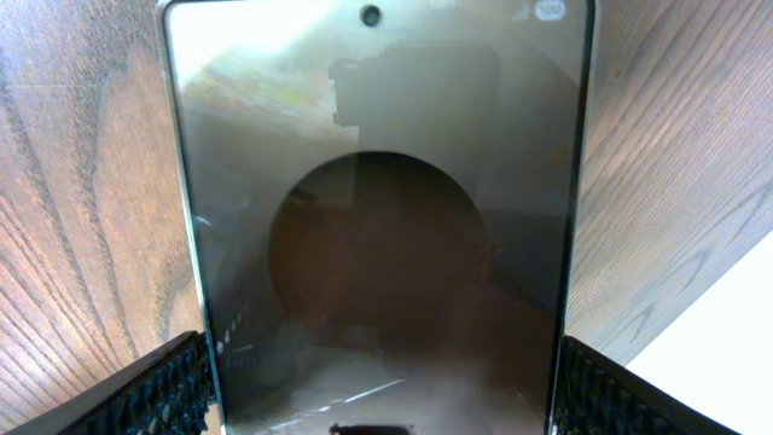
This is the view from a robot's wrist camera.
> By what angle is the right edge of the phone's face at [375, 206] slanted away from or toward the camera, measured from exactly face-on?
3° toward
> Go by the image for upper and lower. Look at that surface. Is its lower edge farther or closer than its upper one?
Farther
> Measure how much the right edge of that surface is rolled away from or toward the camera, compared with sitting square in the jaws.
1° toward
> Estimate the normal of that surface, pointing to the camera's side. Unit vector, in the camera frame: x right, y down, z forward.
(-0.03, 0.23, -0.97)
